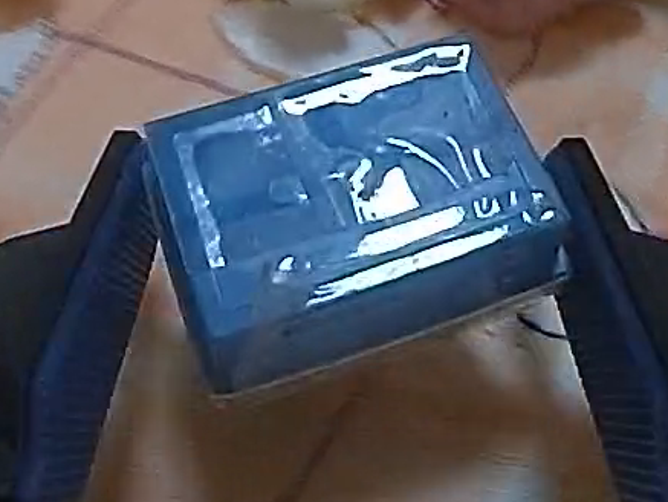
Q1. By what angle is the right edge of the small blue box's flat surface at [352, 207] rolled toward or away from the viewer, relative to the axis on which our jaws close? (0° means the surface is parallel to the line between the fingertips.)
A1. Toward by 2°.

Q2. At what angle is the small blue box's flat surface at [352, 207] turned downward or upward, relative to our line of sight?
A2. Up by 25°.

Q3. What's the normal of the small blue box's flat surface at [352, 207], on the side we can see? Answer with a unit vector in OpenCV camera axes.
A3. x=-0.04, y=-0.38, z=-0.92

